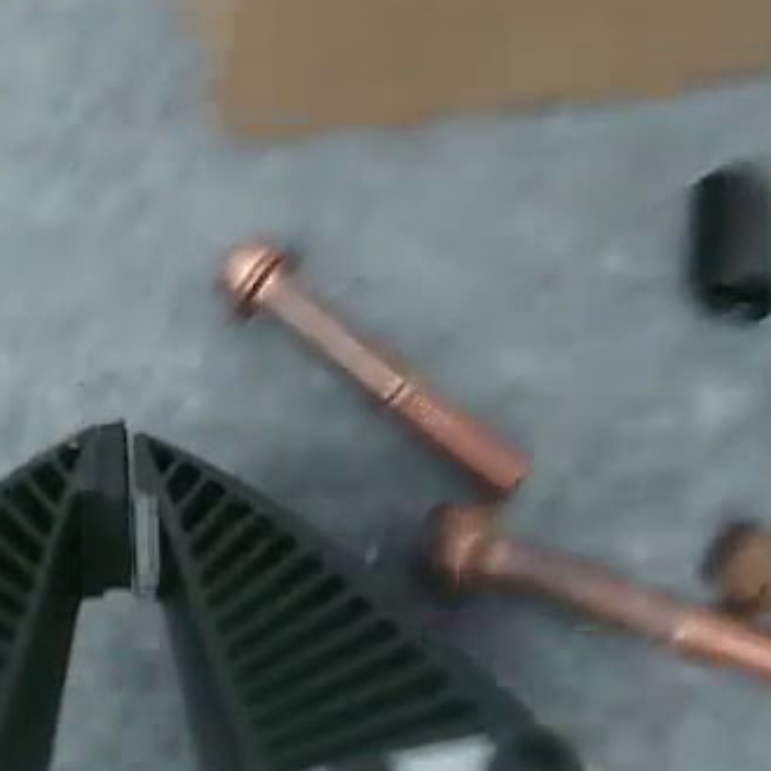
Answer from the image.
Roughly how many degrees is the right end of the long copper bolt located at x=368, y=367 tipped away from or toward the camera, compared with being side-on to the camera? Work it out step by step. Ends: right x=520, y=483; left x=227, y=259
Axis, left to right (right, down, forward): x=0.79, y=0.61, z=-0.08
Result: toward by 6 degrees
